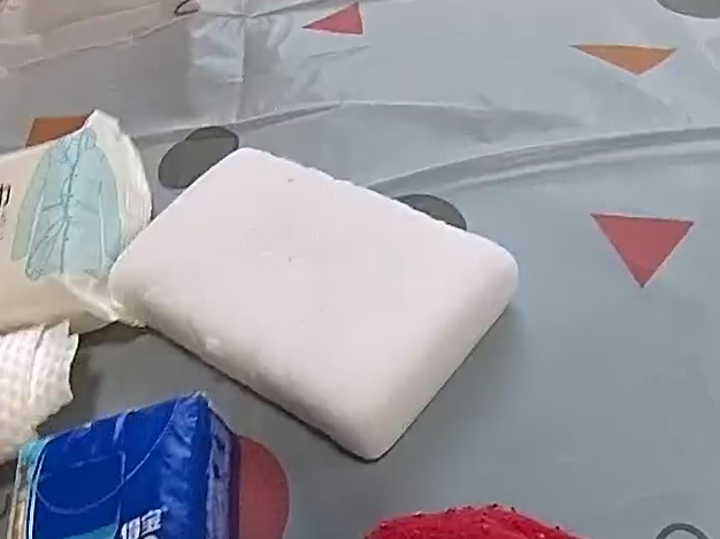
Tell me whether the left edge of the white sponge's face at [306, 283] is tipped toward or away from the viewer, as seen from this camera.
away

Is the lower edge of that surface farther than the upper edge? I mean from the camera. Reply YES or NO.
NO

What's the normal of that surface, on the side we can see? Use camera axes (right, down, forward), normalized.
(-0.22, -0.63, -0.74)

